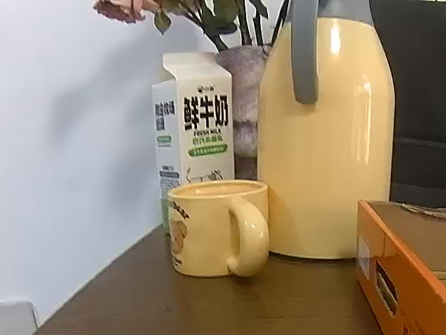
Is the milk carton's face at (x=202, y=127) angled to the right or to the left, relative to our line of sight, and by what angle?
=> 27° to the right.
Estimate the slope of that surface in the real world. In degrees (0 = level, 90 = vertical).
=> 89°.
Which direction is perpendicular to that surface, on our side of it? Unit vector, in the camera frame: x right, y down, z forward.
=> x=0.50, y=0.04, z=-0.86
